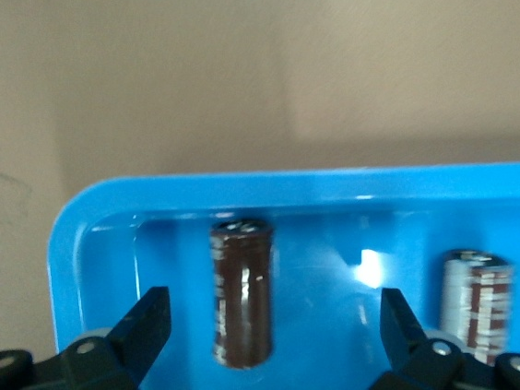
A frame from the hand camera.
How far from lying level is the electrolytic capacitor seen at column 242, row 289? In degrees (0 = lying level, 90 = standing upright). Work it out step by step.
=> Ends: upper column 239, row 219; lower column 246, row 369
Axis, lower to upper (right, down, forward): [-0.04, -0.99, -0.14]
Up: [-0.10, 0.16, -0.98]
Result: 1°.
